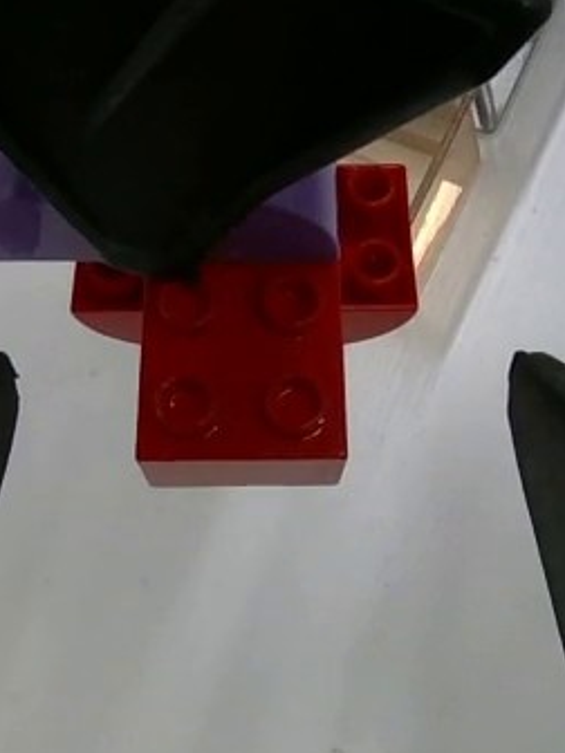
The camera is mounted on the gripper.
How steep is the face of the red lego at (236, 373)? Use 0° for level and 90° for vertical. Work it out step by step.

Normal (right, down, forward): [-0.07, -0.06, -1.00]
Up: [-0.30, -0.14, -0.94]
Result: 14°

